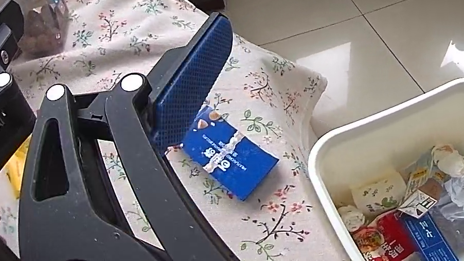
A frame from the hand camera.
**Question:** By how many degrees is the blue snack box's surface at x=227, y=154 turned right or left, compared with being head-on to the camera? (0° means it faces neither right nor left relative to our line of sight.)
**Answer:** 16 deg left.

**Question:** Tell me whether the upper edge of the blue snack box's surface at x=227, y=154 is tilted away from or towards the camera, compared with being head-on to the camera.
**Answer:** Away from the camera.

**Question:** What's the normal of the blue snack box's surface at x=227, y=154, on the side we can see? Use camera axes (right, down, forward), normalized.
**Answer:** [-0.25, -0.41, -0.88]

